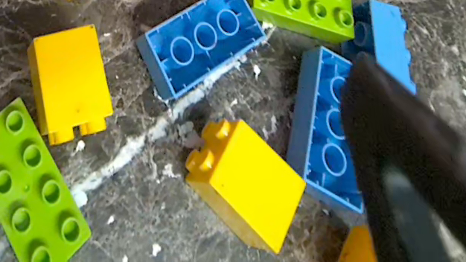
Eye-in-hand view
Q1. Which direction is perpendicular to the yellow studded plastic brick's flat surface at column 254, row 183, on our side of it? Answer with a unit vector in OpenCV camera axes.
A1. (0.43, -0.07, -0.90)

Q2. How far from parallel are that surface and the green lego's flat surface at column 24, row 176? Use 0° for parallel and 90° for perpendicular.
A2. 1 degree.

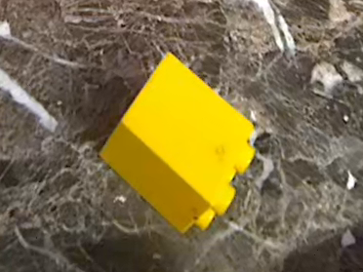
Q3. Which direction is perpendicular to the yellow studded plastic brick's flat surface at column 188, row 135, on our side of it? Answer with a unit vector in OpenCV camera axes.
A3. (0.32, -0.33, -0.89)

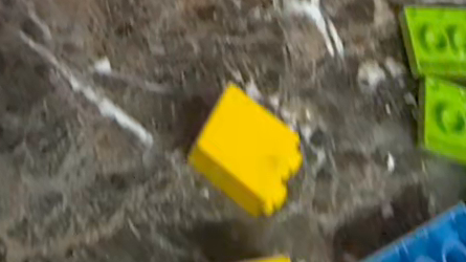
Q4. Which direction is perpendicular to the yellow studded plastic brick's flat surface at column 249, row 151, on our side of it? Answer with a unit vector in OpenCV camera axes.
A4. (0.21, -0.23, -0.95)

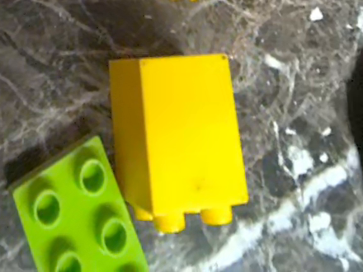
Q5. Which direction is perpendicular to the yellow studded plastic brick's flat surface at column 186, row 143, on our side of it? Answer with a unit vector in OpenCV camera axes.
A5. (0.42, 0.06, -0.91)

